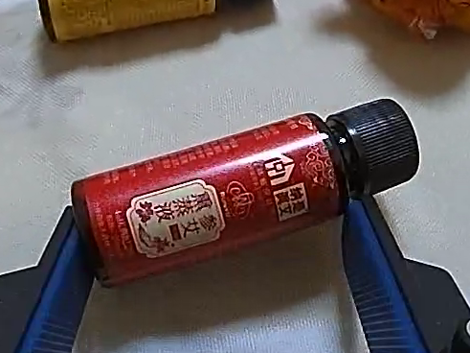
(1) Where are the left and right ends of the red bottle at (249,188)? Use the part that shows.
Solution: (82,240) and (413,129)
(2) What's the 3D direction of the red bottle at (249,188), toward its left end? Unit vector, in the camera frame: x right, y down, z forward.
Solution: (-0.94, 0.31, -0.17)
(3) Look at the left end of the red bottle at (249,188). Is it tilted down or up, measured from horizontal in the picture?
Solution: down
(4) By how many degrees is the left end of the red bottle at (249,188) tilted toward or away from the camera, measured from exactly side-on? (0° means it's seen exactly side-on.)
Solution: toward the camera by 11 degrees
